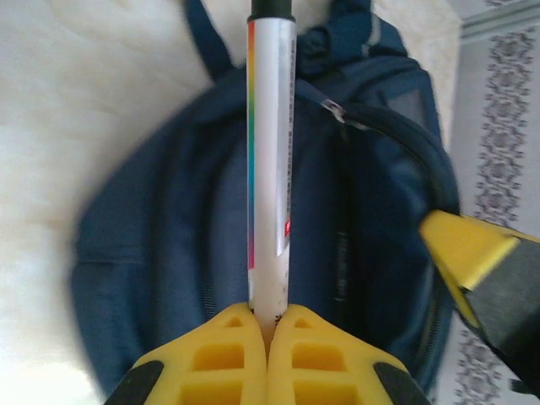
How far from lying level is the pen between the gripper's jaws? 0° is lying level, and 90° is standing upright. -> 7°
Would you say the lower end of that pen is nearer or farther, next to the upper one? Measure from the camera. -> farther
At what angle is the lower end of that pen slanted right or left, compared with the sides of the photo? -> left by 1°
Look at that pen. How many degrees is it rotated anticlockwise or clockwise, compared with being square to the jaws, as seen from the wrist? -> 0°
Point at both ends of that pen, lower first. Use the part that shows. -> [267, 347] and [271, 0]
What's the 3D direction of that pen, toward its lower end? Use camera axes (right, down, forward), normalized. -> (-0.01, 0.97, 0.24)
